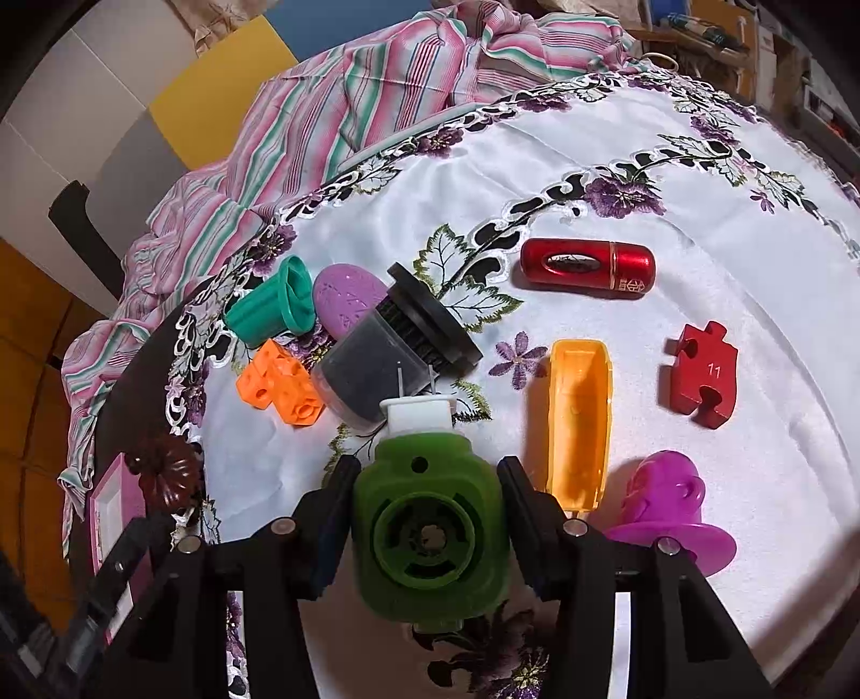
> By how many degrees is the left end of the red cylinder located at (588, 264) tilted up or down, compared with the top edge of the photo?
up by 5°
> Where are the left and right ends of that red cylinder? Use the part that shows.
(520, 261) and (655, 272)
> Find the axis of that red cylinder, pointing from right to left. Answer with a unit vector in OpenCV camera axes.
x=-0.88, y=-0.09, z=0.47
